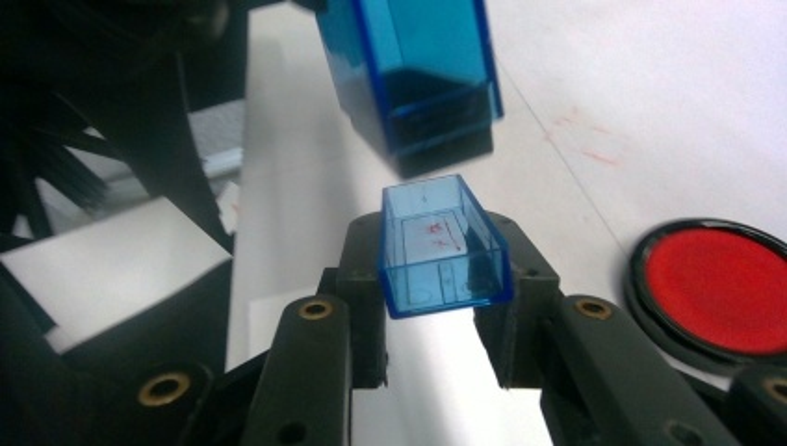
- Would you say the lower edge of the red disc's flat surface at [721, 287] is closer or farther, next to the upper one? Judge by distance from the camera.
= Closer.
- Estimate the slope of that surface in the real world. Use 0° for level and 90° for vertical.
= 2°.
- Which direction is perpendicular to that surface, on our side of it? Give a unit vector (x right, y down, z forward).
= x=-0.18, y=-0.60, z=-0.78
